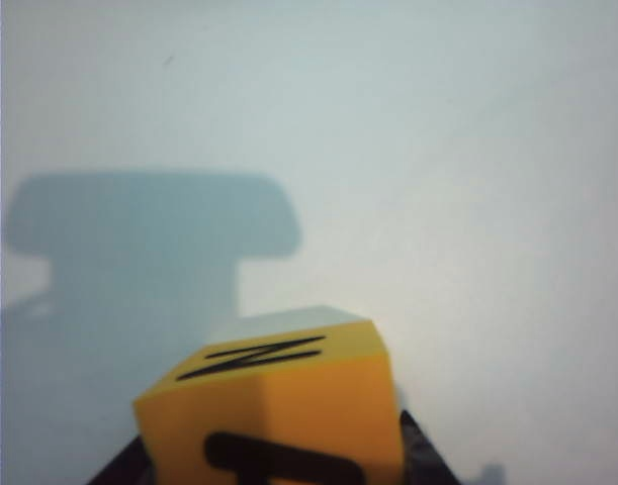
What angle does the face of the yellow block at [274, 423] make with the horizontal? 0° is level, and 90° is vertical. 2°.
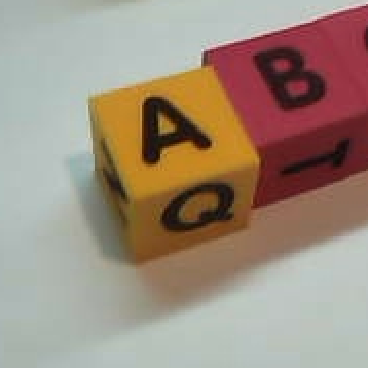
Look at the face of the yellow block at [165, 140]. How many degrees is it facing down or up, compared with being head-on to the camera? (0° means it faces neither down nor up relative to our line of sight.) Up by 34°.
